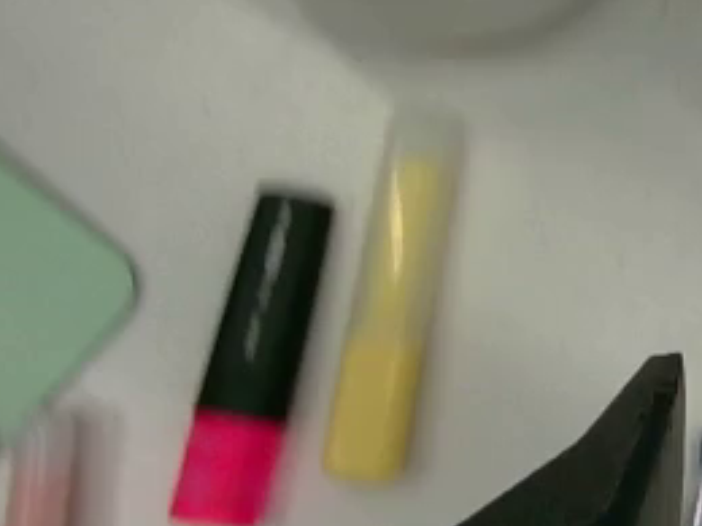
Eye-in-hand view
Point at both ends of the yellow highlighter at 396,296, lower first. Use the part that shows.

360,483 and 432,117

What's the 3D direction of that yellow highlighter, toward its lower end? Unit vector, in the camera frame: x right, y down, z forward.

x=-0.18, y=0.97, z=-0.13

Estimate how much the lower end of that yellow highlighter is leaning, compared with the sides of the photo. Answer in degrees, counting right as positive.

-11

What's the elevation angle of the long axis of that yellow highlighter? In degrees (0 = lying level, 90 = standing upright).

3°

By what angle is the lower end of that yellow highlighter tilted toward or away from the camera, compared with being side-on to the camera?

toward the camera by 6°

